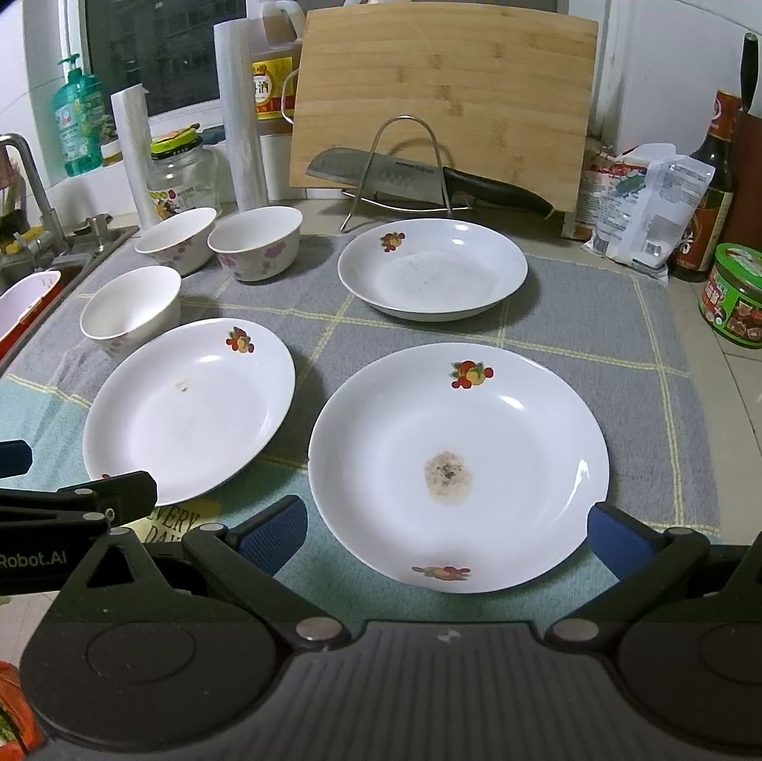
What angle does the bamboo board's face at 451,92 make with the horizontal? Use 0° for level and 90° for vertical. 72 deg.
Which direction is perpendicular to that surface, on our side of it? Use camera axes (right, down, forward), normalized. [-0.27, 0.44, -0.85]
